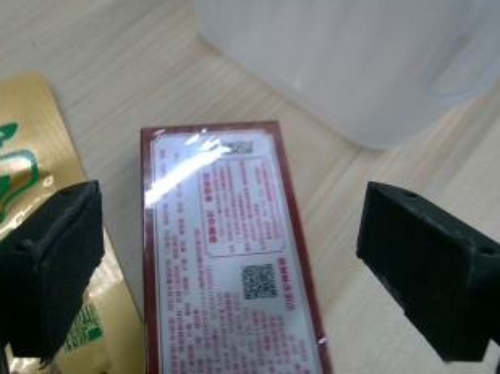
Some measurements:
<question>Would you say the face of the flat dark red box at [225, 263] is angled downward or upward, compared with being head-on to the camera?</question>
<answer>Upward.</answer>
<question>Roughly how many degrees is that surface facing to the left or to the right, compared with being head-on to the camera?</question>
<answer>To the right by 5 degrees.</answer>
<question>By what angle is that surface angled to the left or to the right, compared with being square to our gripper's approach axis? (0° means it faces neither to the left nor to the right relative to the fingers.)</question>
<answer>To the right by 2 degrees.</answer>
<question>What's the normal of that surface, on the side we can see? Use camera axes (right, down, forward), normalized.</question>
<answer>(0.15, -0.40, -0.90)</answer>
